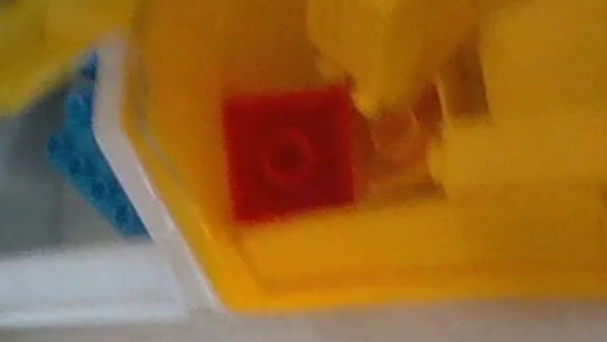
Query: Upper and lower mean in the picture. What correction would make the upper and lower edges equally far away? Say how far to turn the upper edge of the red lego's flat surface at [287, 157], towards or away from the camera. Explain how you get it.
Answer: Normal (right, down, forward): [-0.22, -0.05, -0.97]
Result: Turn it 4° towards the camera
